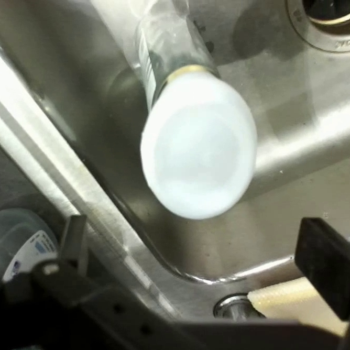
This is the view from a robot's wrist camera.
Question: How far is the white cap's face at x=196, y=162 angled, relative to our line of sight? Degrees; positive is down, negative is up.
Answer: 26

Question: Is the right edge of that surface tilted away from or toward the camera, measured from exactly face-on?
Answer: Away.

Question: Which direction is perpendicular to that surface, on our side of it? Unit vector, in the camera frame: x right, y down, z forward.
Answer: [0.11, 0.46, -0.88]

